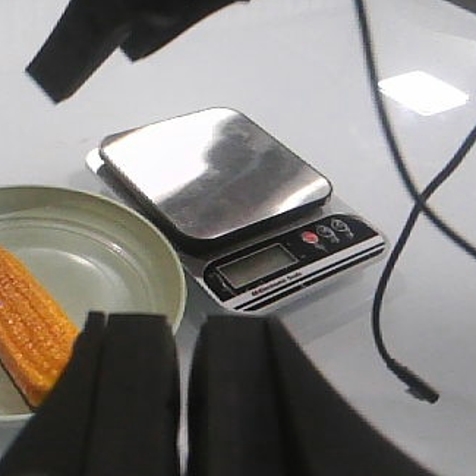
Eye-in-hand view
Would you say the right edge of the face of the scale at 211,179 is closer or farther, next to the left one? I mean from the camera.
Farther

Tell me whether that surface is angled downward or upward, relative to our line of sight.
Up

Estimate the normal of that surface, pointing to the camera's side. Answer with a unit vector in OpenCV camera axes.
x=0.15, y=-0.76, z=-0.63

